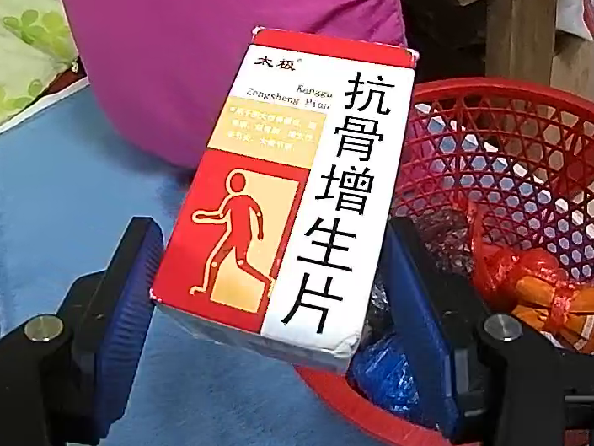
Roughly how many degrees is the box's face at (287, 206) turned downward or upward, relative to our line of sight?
24° upward.
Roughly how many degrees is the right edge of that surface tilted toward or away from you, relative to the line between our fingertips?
8° toward me.
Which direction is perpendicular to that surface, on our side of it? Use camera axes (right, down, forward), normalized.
[-0.07, -0.37, -0.92]
